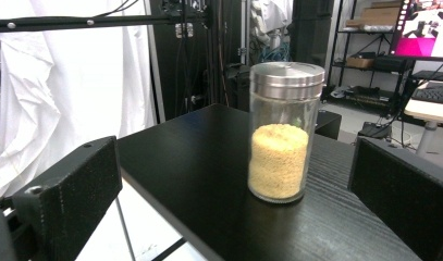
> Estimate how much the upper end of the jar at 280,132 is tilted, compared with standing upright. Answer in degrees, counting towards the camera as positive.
-2
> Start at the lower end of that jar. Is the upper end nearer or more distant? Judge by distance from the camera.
nearer
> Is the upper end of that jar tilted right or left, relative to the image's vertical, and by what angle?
right by 5°
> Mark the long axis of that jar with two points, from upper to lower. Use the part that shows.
286,62 and 274,202
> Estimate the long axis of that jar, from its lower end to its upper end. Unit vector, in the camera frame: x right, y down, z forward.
x=-0.02, y=-0.92, z=-0.40
